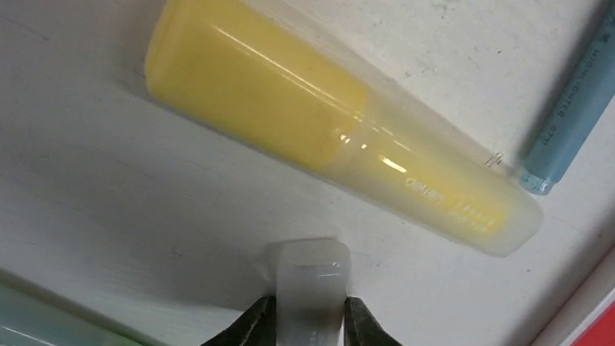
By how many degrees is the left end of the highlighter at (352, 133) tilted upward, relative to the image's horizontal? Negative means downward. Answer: 29
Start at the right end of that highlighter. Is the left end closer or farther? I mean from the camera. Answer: closer
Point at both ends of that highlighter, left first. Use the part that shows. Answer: (156, 24) and (532, 235)
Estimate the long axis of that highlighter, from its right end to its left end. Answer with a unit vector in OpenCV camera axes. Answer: (-0.82, -0.37, -0.43)
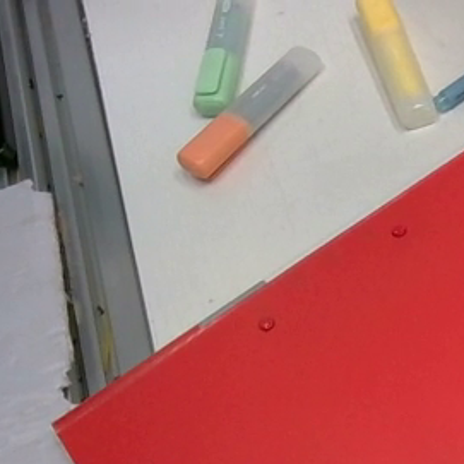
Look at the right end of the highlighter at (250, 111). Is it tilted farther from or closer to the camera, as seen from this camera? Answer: farther from the camera
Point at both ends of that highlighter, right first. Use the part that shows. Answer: (314, 52) and (187, 170)
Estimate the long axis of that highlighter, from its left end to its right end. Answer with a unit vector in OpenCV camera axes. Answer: (0.60, -0.64, 0.48)
